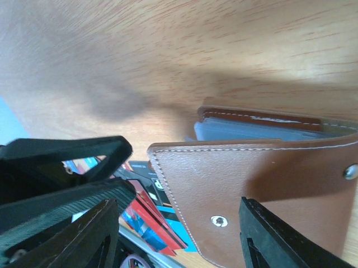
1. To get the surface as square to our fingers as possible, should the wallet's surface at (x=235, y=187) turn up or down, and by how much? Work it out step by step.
Normal (right, down, forward): (-0.36, 0.59, -0.72)
Fingers: (0.00, -0.44, 0.90)
Result: turn it 13° up
